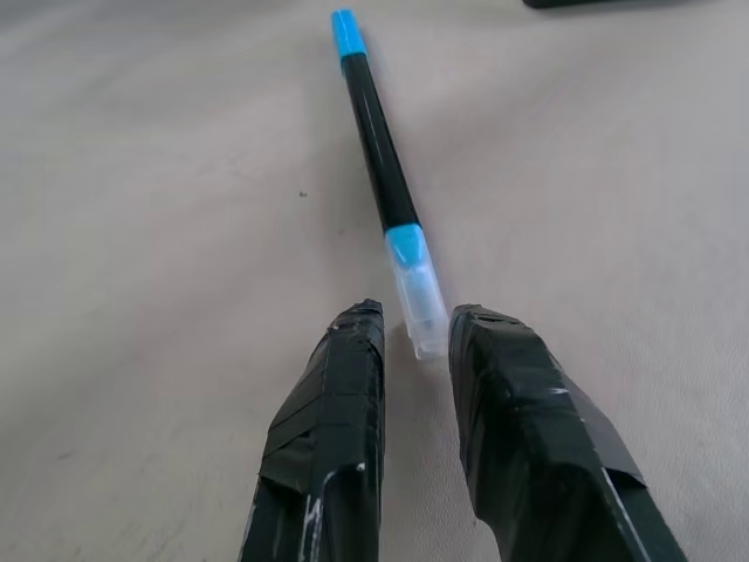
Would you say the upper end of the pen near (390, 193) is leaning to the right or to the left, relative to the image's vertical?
left
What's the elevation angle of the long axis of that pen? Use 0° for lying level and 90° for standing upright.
0°
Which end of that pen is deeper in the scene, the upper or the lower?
upper
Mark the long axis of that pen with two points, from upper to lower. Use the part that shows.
(340, 9) and (434, 357)
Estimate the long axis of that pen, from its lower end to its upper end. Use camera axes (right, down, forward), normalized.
[-0.18, -0.83, 0.53]
